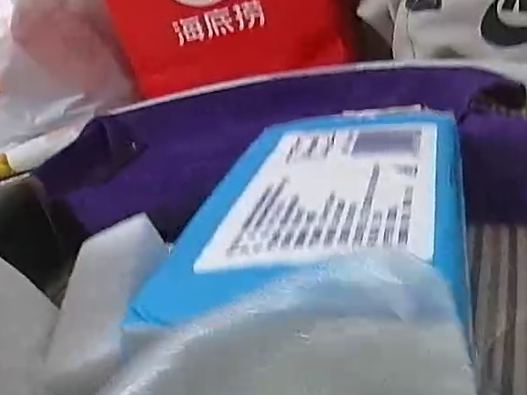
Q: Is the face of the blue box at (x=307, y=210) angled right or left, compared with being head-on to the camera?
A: left
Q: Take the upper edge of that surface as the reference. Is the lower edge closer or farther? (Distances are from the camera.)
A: closer
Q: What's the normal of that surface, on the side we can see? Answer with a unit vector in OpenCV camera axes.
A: x=-0.25, y=-0.89, z=-0.38
